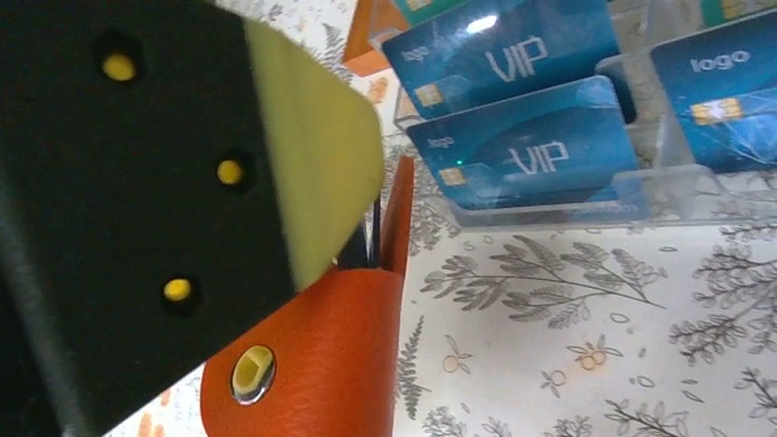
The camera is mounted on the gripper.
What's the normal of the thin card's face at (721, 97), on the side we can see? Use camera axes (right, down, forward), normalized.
x=-0.42, y=0.80, z=-0.42

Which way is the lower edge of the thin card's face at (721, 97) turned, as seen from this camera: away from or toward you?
away

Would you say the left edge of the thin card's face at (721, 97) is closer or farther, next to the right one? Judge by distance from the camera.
farther

